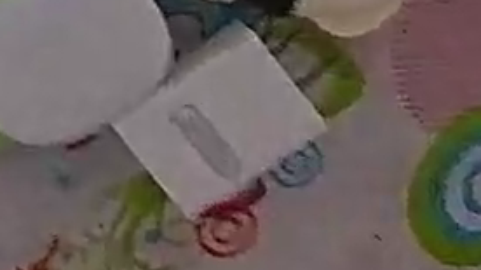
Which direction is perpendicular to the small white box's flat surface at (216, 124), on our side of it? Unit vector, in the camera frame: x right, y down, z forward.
[0.22, 0.24, -0.95]
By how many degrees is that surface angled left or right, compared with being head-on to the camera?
Right by 12 degrees.
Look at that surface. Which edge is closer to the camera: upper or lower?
Upper.
